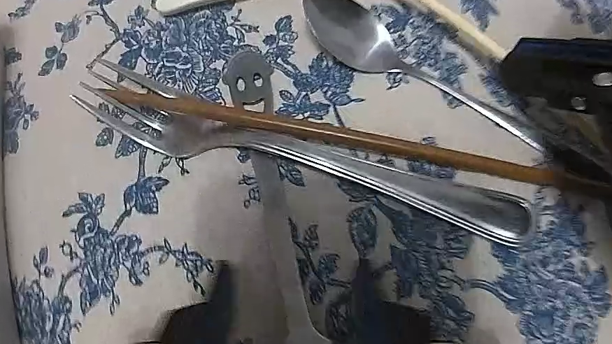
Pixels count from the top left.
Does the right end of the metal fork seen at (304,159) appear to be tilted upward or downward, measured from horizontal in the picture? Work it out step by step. Ends: right (537,220); left (70,100)
Result: downward
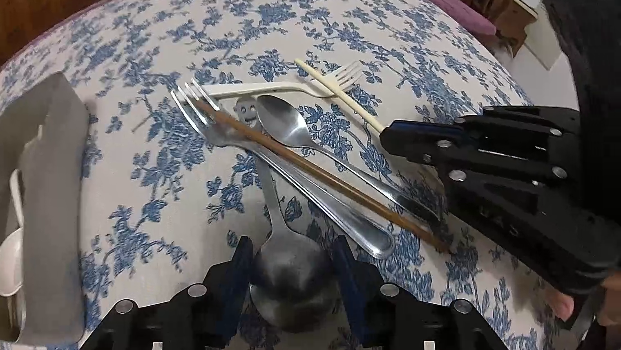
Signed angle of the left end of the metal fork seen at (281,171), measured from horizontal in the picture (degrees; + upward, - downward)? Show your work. Ends: left (168,94); right (395,248)
Result: 34
